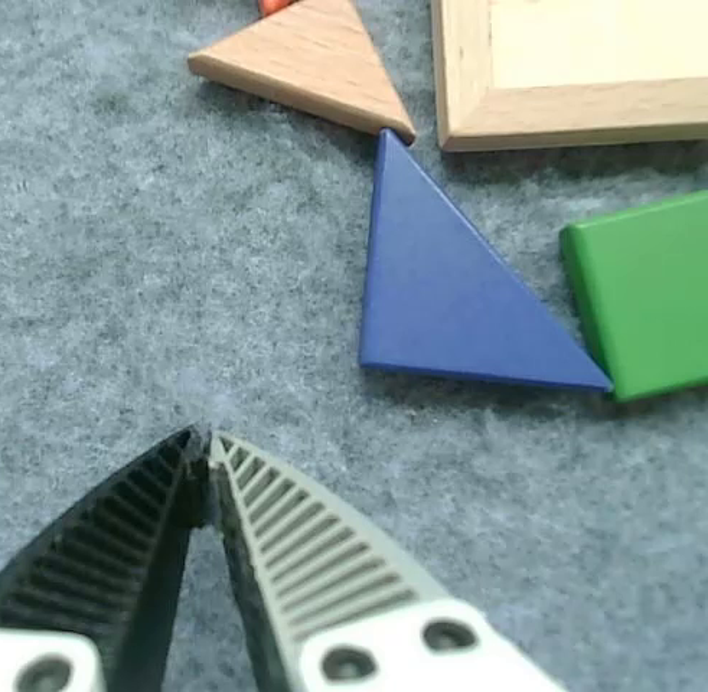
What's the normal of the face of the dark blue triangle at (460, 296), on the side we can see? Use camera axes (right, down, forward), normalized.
[0.10, -0.09, -0.99]

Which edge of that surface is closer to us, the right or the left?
The left edge.

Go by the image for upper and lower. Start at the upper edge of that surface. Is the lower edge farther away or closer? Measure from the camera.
Closer.

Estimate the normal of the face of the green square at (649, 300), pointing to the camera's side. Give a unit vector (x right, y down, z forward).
[0.04, -0.07, -1.00]

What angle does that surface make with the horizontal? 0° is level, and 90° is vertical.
4°.

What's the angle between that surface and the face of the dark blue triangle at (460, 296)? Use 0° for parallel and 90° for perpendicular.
3°.

